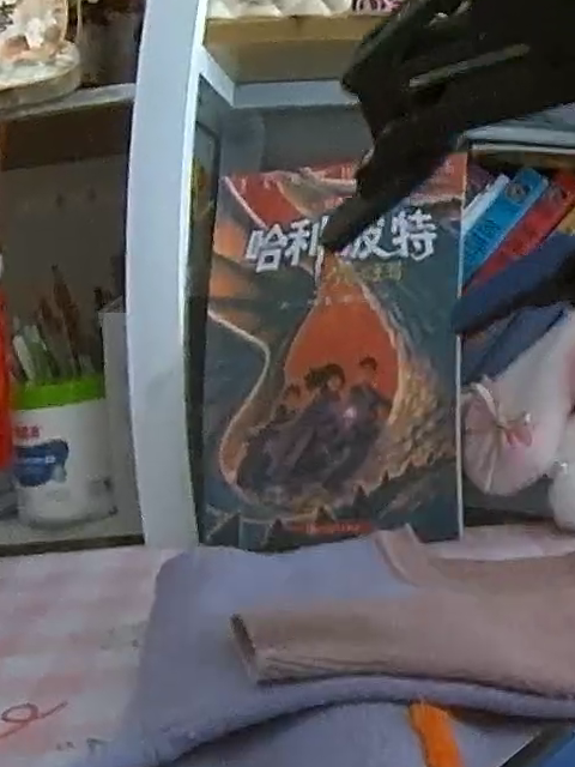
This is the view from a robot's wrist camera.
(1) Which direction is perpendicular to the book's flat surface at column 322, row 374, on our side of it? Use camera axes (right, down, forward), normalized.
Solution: (-0.36, -0.15, -0.92)
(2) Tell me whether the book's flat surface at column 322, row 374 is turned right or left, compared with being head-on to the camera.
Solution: Left.
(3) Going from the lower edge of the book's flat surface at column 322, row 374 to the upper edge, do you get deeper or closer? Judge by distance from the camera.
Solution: Deeper.
